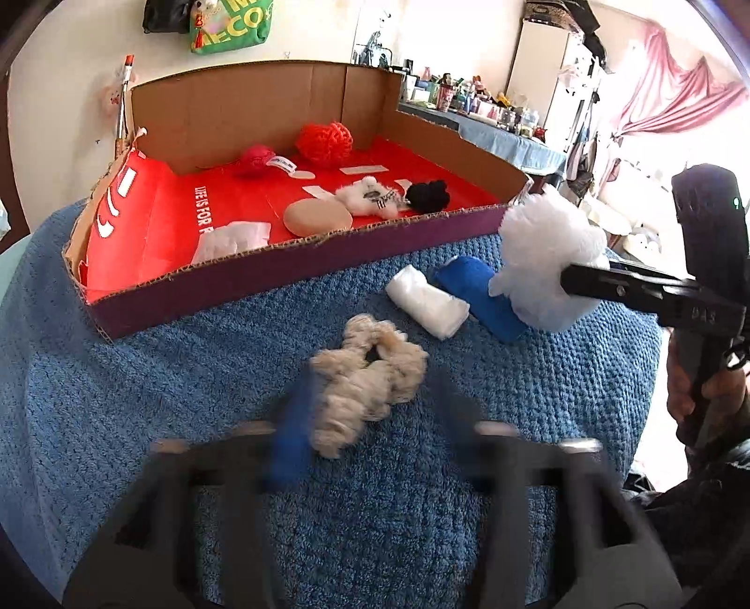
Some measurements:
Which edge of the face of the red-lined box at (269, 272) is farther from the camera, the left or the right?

The right edge.

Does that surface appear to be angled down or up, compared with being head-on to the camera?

Down.

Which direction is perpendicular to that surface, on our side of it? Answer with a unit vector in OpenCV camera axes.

[0.45, 0.84, -0.30]

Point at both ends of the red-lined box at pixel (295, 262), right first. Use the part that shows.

(507, 217) and (93, 327)

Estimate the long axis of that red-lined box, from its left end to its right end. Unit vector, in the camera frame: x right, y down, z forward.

[0.84, -0.29, 0.45]

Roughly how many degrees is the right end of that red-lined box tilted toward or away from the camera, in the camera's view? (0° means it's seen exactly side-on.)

26° away from the camera.

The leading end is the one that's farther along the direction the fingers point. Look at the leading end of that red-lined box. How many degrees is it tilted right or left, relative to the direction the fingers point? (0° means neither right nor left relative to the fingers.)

60° right.

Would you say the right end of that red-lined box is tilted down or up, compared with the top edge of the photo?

Up.

